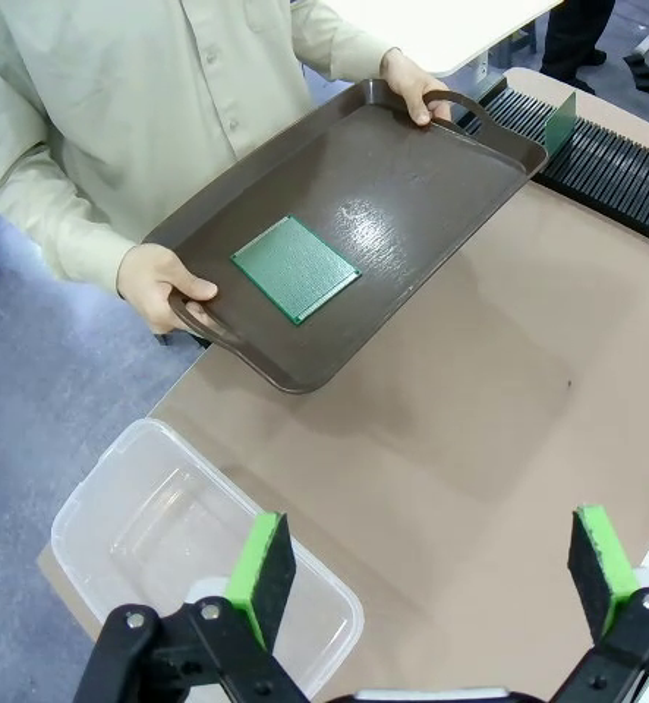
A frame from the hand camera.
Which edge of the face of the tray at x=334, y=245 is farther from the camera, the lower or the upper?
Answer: the upper edge
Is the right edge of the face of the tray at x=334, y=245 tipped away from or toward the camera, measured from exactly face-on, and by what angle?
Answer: 15° toward the camera
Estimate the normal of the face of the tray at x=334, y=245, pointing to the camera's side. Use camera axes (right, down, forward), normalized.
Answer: [-0.23, -0.47, -0.85]
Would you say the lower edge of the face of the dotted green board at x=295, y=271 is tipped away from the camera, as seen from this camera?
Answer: no
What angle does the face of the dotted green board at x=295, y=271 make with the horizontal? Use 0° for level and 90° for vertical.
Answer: 2°
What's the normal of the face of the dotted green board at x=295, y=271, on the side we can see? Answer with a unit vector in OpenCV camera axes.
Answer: [-0.21, -0.48, -0.85]
